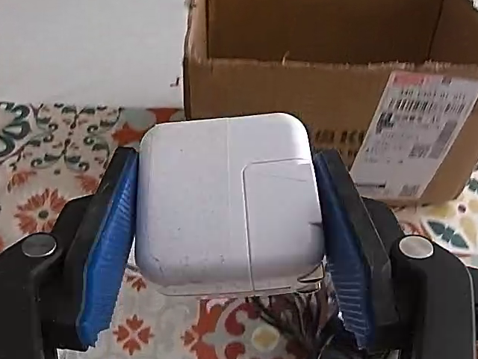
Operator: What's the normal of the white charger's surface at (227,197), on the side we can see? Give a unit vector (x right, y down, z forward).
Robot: x=-0.07, y=-0.44, z=-0.90
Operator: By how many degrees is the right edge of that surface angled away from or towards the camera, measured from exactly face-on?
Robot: Towards the camera by 6°
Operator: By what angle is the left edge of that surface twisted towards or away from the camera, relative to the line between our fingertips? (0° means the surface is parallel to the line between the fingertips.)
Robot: Away from the camera by 6°
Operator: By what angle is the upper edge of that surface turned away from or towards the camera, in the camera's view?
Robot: Away from the camera by 24°
